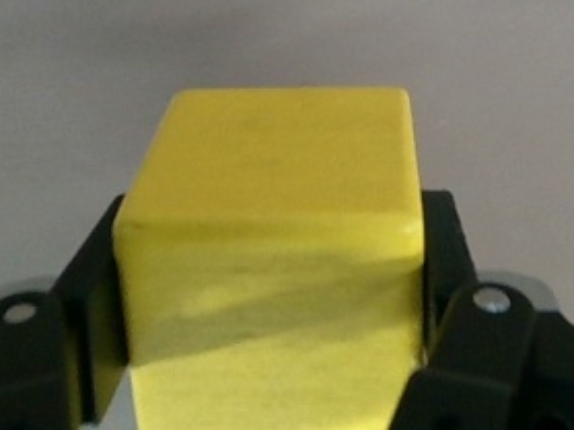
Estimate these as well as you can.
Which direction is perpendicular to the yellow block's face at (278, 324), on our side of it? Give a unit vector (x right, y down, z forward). x=-0.10, y=0.55, z=-0.83
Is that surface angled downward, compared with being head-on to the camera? Yes
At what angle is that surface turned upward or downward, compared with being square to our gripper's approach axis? Down by 7 degrees
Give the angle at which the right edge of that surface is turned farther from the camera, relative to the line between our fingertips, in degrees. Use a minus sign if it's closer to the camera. -3
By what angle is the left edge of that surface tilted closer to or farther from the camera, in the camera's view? Farther by 8 degrees
